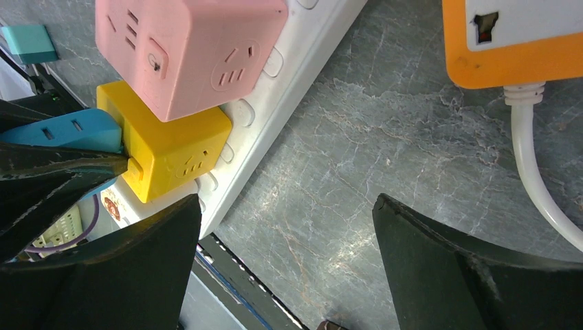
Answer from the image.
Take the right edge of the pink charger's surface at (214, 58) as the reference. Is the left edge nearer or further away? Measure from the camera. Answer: Nearer.
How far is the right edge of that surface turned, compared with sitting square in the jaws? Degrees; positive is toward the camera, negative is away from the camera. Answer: -42
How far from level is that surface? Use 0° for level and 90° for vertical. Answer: 87°.
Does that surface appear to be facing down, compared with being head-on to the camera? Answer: Yes.
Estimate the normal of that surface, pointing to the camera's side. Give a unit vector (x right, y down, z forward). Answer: [0.67, 0.71, -0.19]
